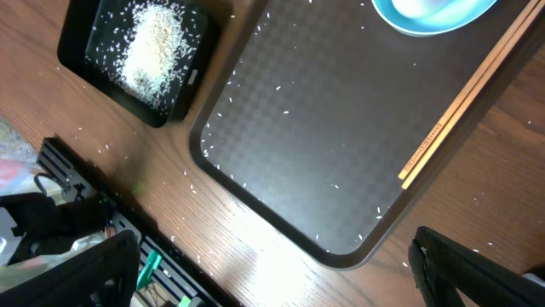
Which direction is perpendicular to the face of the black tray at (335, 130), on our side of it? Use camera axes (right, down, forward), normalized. (-0.36, 0.07, -0.93)
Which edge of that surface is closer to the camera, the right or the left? the right edge
